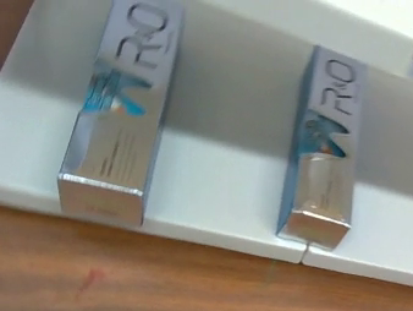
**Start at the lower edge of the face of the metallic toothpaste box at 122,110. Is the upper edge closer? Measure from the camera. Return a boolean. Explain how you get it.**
Normal (right, down, forward): (0.11, -0.63, -0.77)
Result: false

